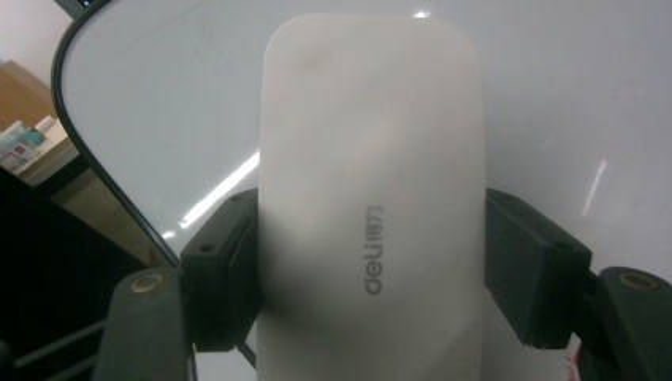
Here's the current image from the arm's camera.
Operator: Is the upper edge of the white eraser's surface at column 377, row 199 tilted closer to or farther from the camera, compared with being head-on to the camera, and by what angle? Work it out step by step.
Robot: Normal (right, down, forward): x=0.03, y=-0.05, z=-1.00
Result: 1° farther from the camera
